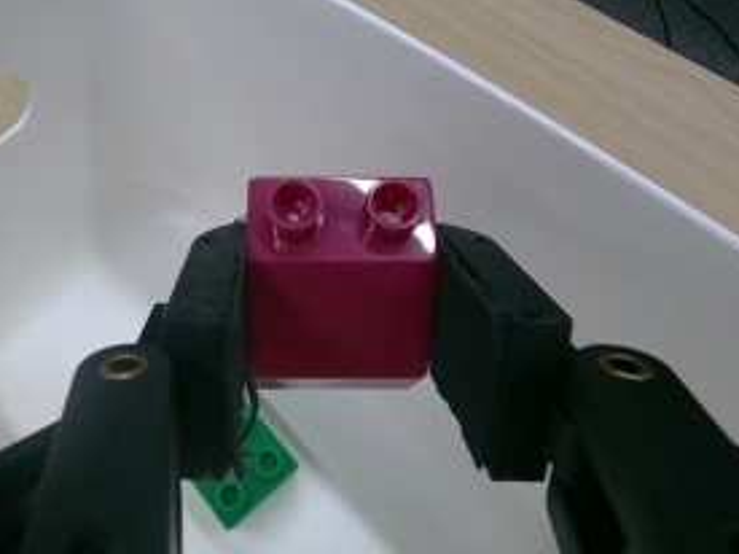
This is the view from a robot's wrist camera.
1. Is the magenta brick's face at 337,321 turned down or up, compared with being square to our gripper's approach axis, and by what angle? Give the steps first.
Normal (right, down, forward): x=0.09, y=0.42, z=-0.91
Fingers: x=-0.14, y=-0.38, z=0.91
Result: Down by 2 degrees.
